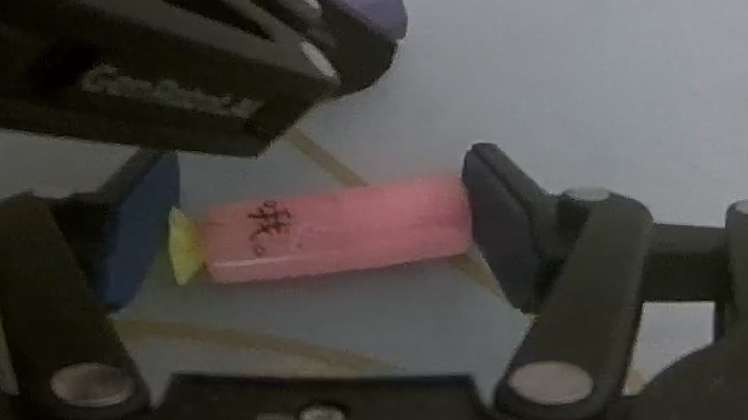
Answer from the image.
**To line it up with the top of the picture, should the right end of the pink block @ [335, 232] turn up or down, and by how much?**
turn it 8 degrees down

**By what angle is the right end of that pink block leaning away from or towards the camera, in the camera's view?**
4 degrees away from the camera

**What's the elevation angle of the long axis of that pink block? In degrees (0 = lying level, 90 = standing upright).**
1 degree

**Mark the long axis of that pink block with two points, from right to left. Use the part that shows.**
[469, 212] and [201, 248]

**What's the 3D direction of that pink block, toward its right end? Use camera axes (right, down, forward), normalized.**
x=0.98, y=-0.14, z=0.12

